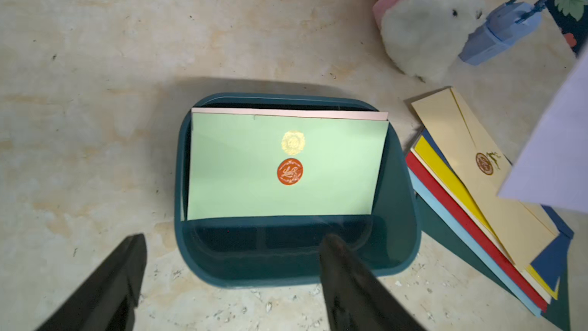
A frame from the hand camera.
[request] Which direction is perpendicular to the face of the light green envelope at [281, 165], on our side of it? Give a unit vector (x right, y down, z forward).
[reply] (0.39, 0.39, -0.83)
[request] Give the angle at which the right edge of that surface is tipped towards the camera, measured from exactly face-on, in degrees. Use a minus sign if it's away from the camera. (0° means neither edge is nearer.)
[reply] -23
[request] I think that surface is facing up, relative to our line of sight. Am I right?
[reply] No
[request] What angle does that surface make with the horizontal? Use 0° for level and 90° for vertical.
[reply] 35°
